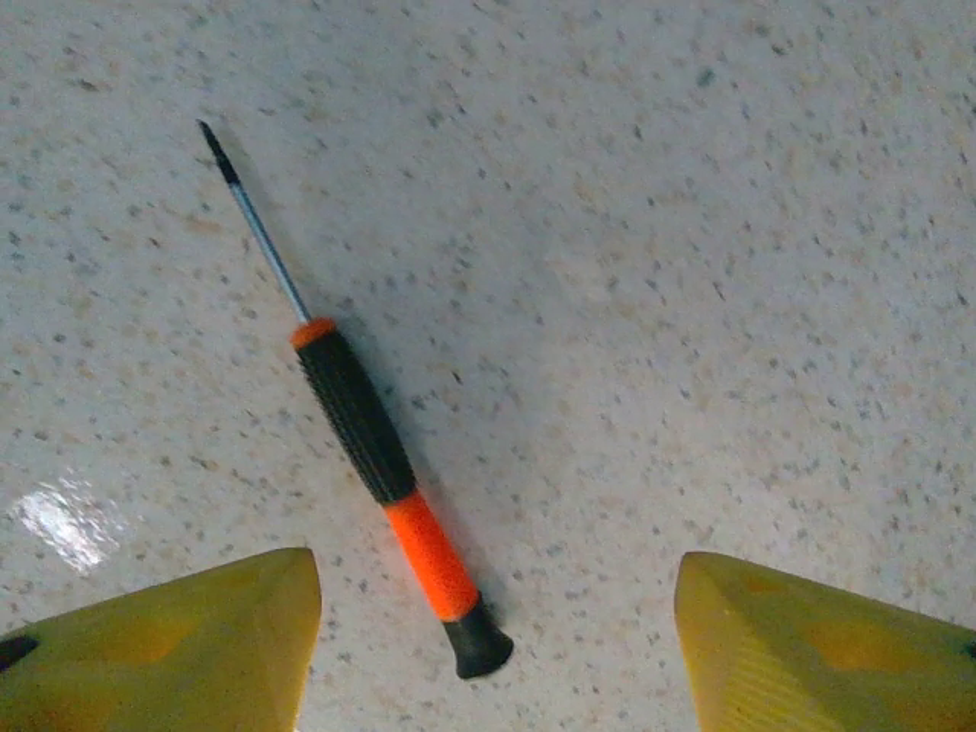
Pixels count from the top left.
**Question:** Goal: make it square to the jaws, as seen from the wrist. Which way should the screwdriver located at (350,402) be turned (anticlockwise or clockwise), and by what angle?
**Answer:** Turn it clockwise by 30°

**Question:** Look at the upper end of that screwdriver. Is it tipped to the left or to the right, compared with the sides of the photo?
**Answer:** Left

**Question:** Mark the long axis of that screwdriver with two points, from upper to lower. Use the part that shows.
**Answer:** (202,119) and (493,671)

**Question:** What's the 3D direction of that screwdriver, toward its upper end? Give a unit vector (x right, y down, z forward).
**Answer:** (-0.46, -0.89, -0.04)

